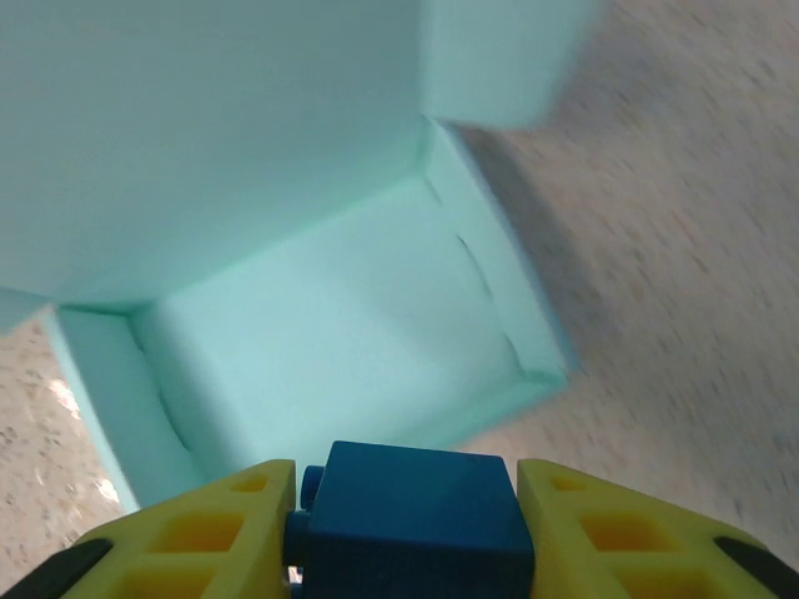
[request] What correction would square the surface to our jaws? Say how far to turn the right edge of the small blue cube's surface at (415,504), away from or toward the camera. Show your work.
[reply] Normal (right, down, forward): x=0.09, y=-0.95, z=-0.29
Line between the fingertips: x=1.00, y=-0.01, z=-0.01
Result: Turn it 6 deg toward the camera.
